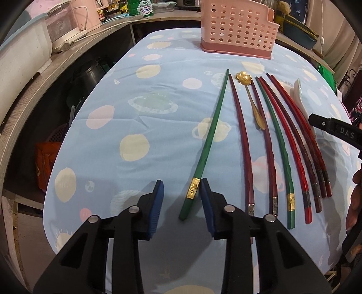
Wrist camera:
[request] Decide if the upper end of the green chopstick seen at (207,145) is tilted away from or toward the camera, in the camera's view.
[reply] Away from the camera
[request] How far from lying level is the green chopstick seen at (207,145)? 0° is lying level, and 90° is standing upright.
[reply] 0 degrees
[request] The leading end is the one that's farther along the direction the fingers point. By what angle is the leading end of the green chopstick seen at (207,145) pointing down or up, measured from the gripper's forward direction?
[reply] Up by 48 degrees
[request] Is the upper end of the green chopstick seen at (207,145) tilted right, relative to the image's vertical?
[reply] Yes
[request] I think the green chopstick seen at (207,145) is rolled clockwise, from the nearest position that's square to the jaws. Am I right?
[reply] Yes
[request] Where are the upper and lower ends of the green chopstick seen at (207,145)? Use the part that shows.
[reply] (228,68) and (181,220)
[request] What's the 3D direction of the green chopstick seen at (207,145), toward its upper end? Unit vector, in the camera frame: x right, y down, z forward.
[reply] (0.35, -0.83, 0.43)
